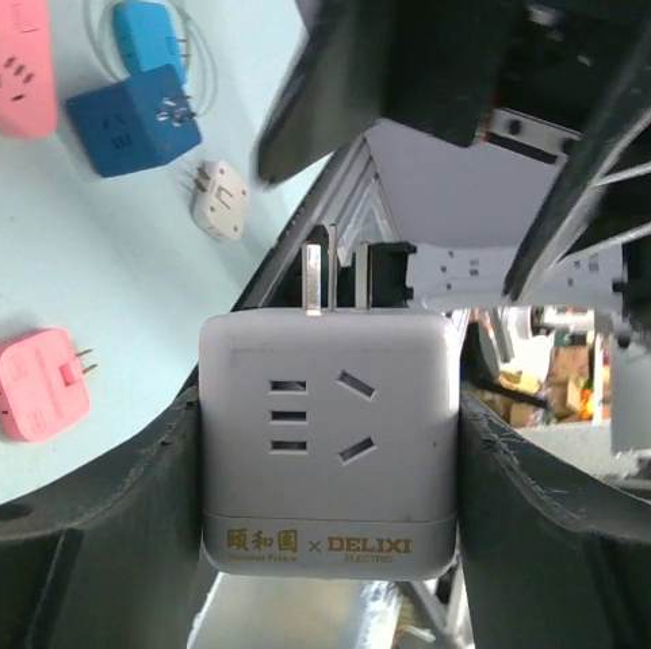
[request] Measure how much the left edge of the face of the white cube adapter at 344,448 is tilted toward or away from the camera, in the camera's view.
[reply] Away from the camera by 2 degrees
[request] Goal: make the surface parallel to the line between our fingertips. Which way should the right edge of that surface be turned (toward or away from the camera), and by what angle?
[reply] Turn it away from the camera by 2 degrees
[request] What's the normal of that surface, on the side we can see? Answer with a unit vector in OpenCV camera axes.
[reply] [-0.06, 0.03, -1.00]
